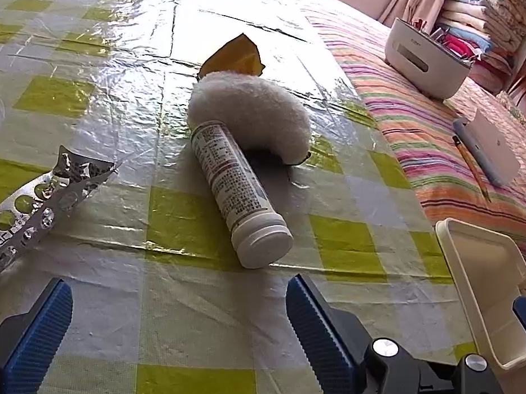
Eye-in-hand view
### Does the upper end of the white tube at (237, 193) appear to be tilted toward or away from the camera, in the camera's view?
Away from the camera.

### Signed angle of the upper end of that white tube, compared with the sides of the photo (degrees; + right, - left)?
-25

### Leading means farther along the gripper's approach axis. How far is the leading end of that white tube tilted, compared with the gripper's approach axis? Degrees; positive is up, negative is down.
32

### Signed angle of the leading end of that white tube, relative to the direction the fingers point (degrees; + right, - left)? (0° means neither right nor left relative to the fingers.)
-16

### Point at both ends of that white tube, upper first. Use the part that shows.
(203, 123) and (270, 264)

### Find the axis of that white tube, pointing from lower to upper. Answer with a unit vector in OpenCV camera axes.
(-0.39, -0.73, 0.57)

